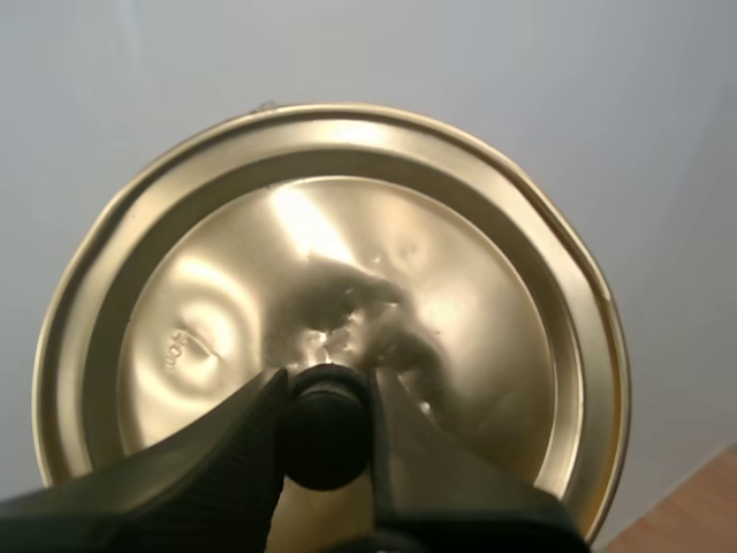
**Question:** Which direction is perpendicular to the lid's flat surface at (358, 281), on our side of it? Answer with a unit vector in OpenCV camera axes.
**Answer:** [-0.04, 0.03, -1.00]

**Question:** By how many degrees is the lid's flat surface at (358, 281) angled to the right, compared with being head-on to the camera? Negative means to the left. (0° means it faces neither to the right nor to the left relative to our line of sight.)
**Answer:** -4

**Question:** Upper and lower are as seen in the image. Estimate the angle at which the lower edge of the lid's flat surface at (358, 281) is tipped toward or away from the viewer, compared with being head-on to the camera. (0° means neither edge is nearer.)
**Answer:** away from the viewer by 2 degrees

